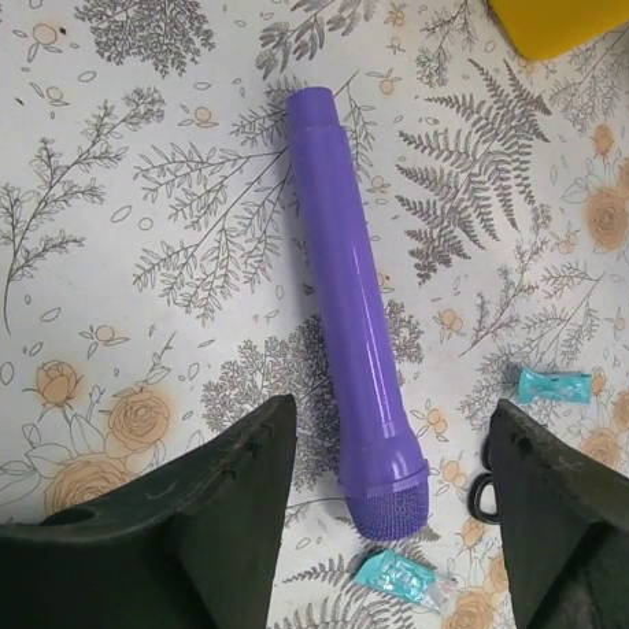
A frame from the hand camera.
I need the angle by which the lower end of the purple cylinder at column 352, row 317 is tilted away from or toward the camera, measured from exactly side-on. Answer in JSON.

{"direction": "none", "degrees": 0}

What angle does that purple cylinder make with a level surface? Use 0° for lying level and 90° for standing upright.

4 degrees.

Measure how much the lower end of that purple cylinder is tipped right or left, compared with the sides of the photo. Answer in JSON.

{"direction": "right", "degrees": 11}

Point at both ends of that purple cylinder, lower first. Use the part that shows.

column 396, row 540 and column 308, row 88

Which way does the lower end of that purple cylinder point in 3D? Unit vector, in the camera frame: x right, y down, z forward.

x=0.19, y=0.98, z=-0.02

